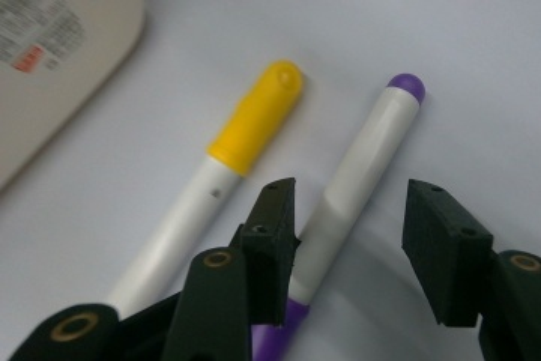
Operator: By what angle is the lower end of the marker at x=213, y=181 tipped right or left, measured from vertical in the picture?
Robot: 35° left
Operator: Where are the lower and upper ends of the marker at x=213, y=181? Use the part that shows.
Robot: x=120, y=317 and x=295, y=65
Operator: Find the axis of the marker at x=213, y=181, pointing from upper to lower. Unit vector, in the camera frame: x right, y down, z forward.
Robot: x=-0.55, y=0.83, z=-0.07
